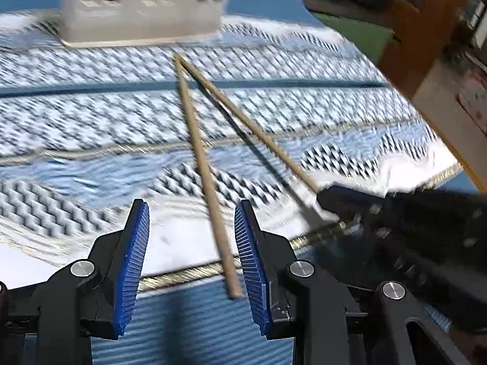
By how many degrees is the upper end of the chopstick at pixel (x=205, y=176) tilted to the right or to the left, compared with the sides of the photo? 14° left
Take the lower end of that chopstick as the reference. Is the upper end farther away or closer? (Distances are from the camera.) Farther away
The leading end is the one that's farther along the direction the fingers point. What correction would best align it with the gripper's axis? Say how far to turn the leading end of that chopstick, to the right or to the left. Turn it 12° right
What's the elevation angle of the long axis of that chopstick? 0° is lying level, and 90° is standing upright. 0°
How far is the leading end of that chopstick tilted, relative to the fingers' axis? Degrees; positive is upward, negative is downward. 31
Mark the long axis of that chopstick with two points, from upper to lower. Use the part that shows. (x=174, y=54) and (x=236, y=298)
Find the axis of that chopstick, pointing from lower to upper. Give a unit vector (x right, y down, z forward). x=-0.28, y=-0.81, z=0.51
